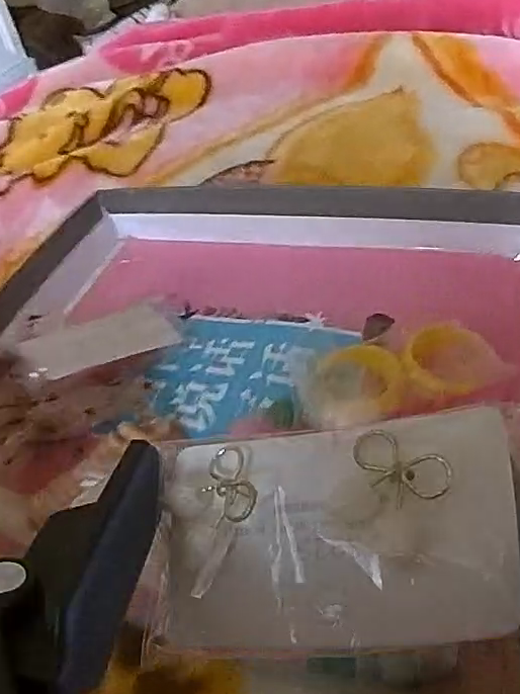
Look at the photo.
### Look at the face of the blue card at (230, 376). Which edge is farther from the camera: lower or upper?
upper

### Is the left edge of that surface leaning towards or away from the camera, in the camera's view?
away

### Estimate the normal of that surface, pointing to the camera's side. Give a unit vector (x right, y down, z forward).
[-0.28, -0.69, -0.66]

